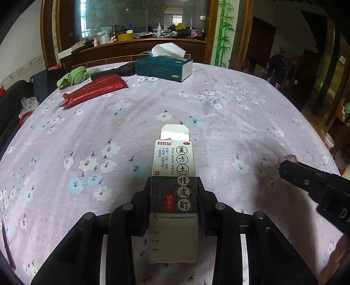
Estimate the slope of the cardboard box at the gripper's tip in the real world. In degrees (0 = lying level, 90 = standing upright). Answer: 2°
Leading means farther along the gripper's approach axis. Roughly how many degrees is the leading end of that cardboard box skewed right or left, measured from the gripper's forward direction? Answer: 0°
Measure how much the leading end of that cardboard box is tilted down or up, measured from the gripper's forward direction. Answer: 35° up
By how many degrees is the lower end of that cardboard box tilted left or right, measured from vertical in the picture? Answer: 0°
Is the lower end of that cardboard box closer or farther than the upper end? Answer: closer
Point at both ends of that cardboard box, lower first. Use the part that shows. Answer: (173, 264) and (173, 124)
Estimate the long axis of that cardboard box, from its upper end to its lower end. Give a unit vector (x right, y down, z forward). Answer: x=0.01, y=0.76, z=-0.65
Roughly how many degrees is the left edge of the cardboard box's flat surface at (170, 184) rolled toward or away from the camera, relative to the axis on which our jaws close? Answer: 2° toward the camera
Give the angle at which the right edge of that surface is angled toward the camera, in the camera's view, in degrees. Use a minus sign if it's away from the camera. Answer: -2
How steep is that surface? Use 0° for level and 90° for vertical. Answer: 1°
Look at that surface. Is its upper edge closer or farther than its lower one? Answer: farther
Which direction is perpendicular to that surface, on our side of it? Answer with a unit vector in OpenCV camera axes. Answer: x=0.06, y=-0.66, z=-0.75
